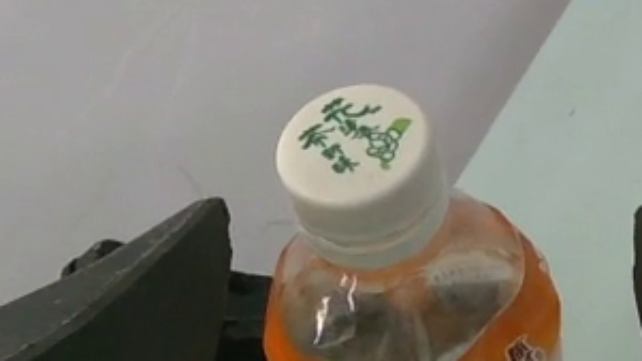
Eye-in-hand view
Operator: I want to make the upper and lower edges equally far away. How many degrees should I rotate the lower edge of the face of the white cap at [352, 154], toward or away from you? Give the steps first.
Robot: Normal (right, down, forward): (-0.31, -0.46, -0.83)
Result: Turn it away from me by 30 deg
